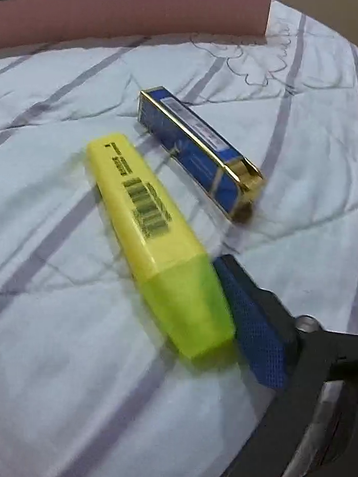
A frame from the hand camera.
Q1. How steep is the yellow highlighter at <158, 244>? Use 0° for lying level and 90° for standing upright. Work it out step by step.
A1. Ends: lower <212, 351>; upper <101, 136>
Axis, upper to lower (right, down, forward): [0.46, 0.80, -0.39]
Up: [0.17, -0.51, -0.85]
Result: 0 deg

